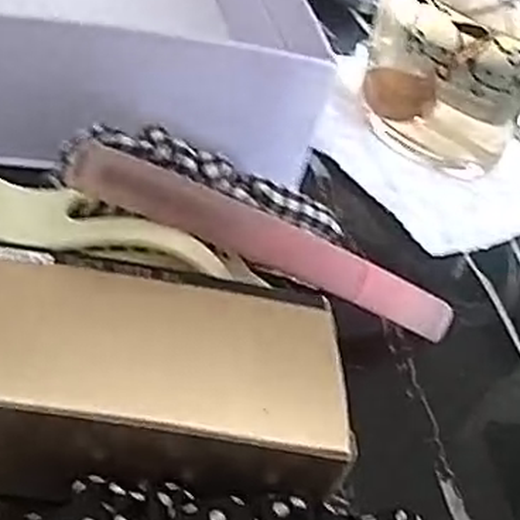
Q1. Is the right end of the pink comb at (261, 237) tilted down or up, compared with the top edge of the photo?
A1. Down

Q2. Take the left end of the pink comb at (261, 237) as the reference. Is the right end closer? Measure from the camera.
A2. No

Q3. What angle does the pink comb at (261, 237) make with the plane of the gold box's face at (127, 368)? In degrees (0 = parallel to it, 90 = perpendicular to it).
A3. 19 deg

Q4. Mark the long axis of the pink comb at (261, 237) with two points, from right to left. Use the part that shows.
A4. (449, 326) and (66, 160)

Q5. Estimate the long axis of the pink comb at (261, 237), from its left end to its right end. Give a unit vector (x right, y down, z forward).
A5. [0.79, 0.32, 0.52]

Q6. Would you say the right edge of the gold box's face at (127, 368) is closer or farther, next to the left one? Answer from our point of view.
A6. Farther

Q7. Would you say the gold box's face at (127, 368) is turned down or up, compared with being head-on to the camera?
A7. Up

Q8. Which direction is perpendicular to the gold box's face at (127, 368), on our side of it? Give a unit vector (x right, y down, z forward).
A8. [0.29, -0.72, -0.63]

